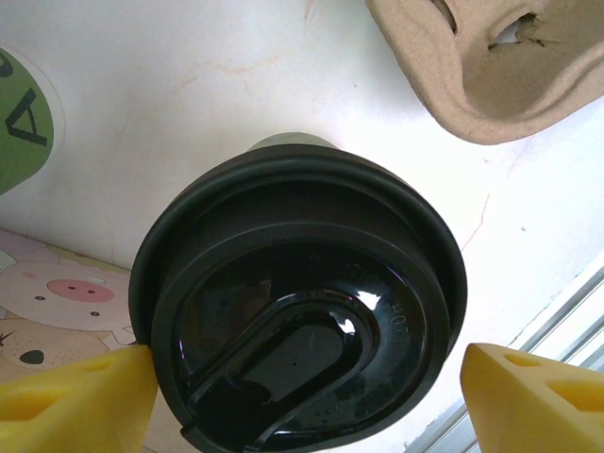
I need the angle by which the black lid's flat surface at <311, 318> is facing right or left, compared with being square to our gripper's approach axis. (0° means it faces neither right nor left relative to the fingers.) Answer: 4° right.
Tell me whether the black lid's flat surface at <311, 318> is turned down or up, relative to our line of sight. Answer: Down.
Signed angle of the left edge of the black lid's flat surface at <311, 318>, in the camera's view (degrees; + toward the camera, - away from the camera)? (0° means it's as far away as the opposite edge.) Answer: 5
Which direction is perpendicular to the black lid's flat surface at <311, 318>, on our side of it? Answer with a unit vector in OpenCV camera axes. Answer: x=0.05, y=0.37, z=-0.93
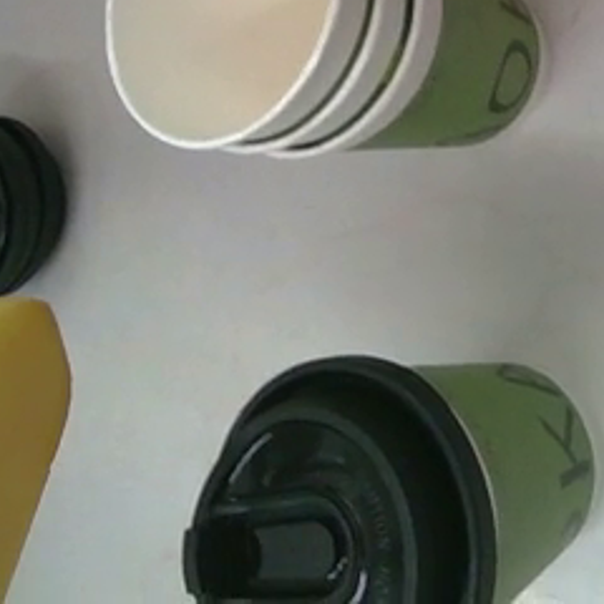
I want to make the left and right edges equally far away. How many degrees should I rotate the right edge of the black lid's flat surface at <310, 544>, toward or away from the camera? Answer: Turn it 37° away from the camera.
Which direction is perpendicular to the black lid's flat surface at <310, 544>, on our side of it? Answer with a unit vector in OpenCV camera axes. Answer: x=-0.61, y=-0.05, z=-0.79
